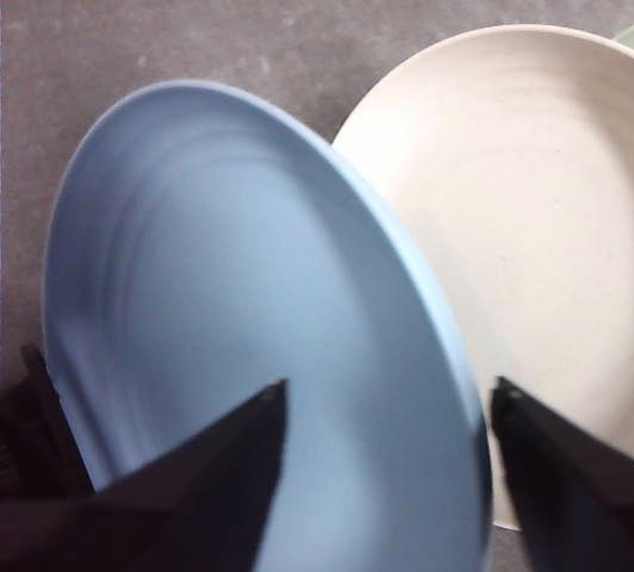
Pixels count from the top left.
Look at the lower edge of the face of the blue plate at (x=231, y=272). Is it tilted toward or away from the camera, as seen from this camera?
Away
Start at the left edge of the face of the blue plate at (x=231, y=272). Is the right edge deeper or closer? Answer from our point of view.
Closer
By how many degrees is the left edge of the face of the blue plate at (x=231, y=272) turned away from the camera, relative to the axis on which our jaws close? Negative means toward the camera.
30
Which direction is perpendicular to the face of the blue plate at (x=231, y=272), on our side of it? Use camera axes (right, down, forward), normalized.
[-0.61, 0.16, -0.78]
